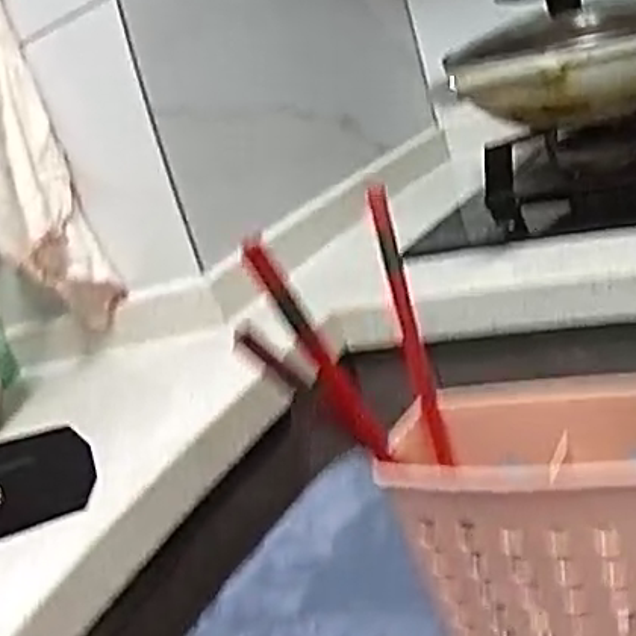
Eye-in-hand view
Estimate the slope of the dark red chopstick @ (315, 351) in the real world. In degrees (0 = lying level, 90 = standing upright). 78 deg
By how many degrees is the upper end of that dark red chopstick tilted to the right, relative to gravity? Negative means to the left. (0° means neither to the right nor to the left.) -10
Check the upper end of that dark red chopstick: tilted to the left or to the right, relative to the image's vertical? To the left
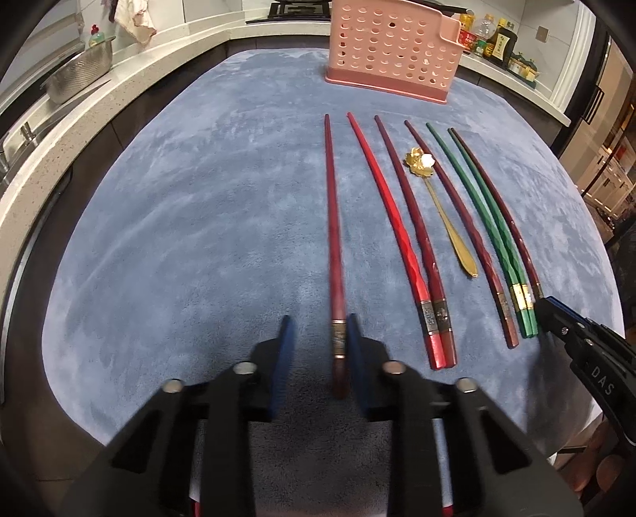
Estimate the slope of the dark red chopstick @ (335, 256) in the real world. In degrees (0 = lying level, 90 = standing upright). 0 deg
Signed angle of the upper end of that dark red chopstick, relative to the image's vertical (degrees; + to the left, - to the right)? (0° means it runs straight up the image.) 3
